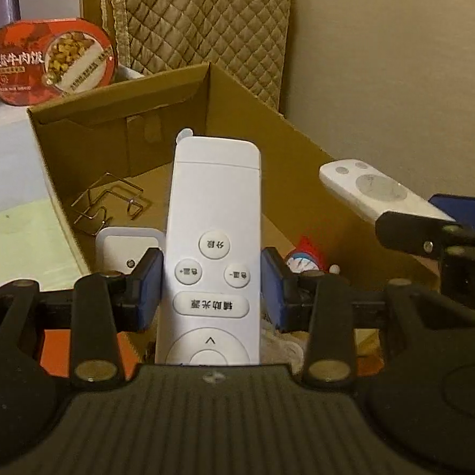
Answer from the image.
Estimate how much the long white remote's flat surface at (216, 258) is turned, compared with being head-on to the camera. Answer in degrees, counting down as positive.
-17
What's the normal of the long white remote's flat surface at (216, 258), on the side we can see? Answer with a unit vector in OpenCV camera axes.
x=0.13, y=-0.34, z=-0.93
